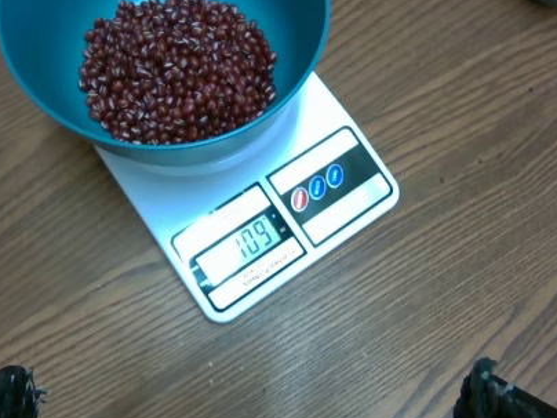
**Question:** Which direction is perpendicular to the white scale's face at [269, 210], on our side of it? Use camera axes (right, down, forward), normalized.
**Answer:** x=0.15, y=-0.21, z=-0.97

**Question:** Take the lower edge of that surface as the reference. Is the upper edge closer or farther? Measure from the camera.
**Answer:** Farther.

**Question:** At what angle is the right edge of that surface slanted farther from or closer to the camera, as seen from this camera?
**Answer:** 8° farther.

